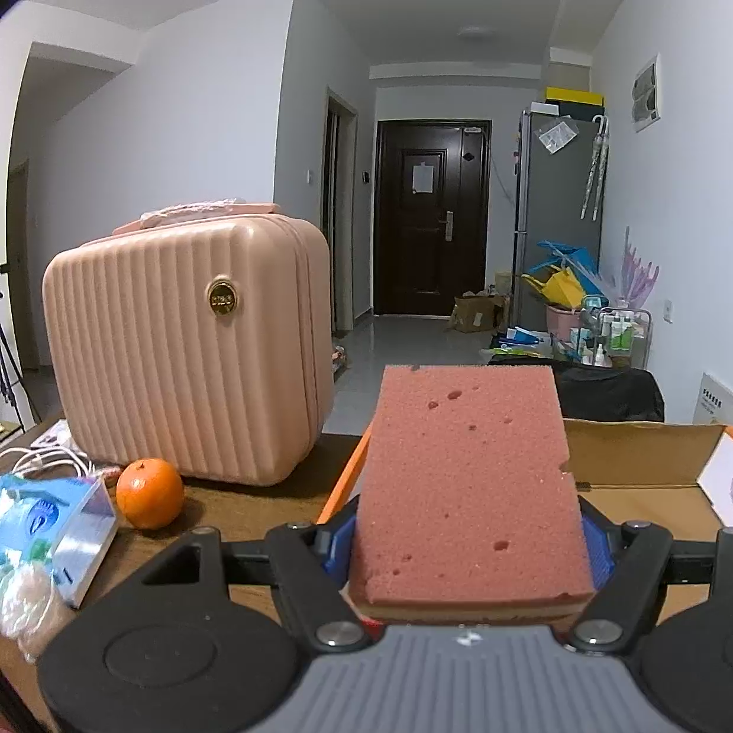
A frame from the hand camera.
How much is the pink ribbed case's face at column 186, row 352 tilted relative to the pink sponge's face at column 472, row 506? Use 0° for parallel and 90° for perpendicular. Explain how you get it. Normal (right, down, forward): (-0.21, 0.30, -0.93)
Other normal: (-0.15, -0.75, -0.65)
Result: 66°
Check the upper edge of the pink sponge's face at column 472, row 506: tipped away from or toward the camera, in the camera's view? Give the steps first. Normal (right, down, forward): (-0.15, -0.75, -0.65)
Result: Away
